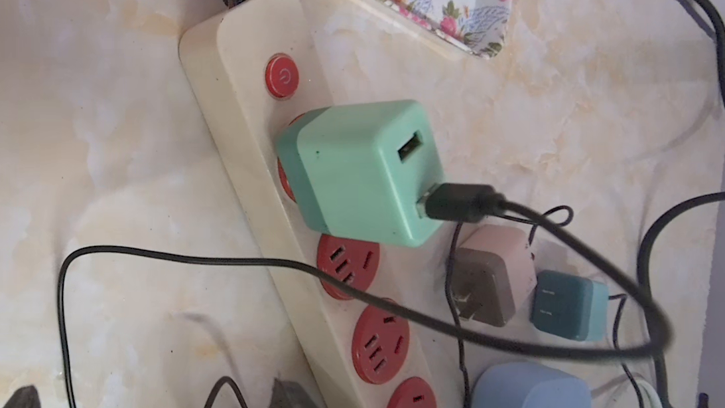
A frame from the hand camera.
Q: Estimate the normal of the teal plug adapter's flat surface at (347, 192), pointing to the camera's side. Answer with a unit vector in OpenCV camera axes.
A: x=-0.48, y=0.55, z=-0.68
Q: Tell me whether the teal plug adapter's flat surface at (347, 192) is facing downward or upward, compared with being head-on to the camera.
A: down
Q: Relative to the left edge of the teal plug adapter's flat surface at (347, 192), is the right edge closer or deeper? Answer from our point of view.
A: closer
